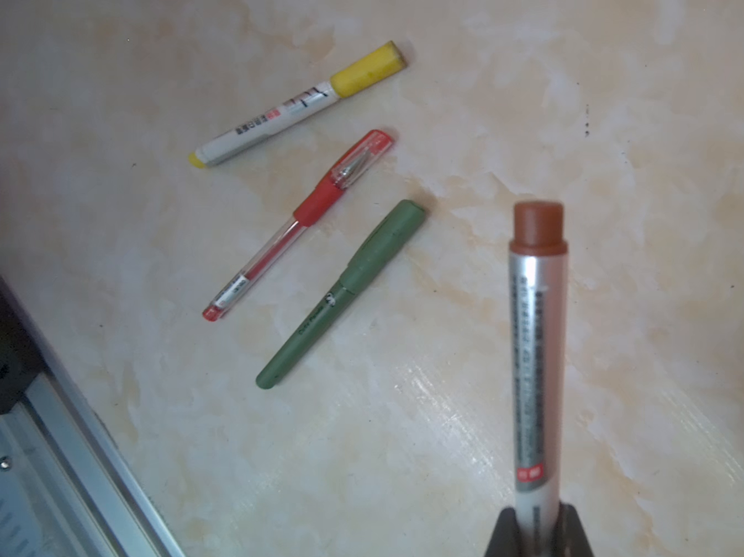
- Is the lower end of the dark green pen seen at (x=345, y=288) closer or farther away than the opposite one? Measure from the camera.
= farther away
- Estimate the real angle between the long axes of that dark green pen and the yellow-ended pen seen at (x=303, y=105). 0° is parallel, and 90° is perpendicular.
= 25°
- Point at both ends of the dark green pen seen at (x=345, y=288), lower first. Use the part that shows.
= (x=261, y=387) and (x=417, y=203)
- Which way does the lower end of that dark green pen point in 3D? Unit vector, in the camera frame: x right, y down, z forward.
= x=-0.60, y=0.70, z=0.39
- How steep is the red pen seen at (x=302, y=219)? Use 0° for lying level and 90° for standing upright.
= 0°
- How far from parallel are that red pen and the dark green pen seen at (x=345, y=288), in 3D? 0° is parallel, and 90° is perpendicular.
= 5°
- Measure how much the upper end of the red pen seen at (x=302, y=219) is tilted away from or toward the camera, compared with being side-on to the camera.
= 27° toward
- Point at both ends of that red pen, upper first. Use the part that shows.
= (x=385, y=131) and (x=207, y=320)
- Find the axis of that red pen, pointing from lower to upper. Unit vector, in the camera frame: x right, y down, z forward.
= x=0.65, y=-0.64, z=-0.41
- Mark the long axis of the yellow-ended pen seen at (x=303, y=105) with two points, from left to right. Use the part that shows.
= (x=192, y=164) and (x=401, y=53)
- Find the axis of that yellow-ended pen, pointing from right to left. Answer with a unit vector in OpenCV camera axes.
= x=-0.79, y=0.34, z=0.52
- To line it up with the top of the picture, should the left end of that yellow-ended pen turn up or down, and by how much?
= turn it 28° up
